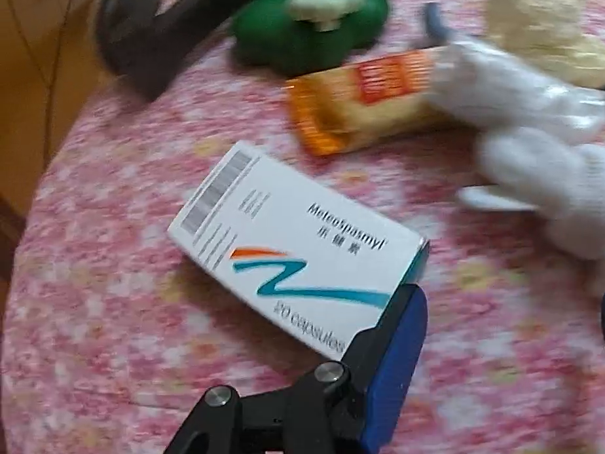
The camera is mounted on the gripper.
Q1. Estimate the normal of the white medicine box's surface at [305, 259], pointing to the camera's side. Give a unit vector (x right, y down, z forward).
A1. x=-0.28, y=-0.43, z=-0.86

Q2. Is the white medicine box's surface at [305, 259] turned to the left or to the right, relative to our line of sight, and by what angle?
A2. 17° left

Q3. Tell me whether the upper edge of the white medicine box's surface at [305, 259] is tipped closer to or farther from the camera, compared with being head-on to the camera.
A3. farther

